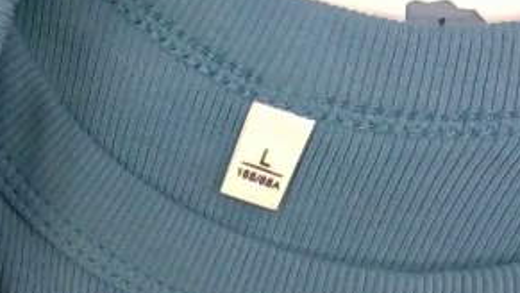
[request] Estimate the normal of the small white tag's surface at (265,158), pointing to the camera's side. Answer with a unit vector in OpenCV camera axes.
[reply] [0.09, -0.07, -0.99]
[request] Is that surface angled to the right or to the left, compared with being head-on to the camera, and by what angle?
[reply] 5 degrees to the right.
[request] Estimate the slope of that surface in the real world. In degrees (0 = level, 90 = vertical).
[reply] 3 degrees.
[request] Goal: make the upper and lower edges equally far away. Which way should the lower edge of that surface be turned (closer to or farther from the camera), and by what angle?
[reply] Turn it 3 degrees farther from the camera.
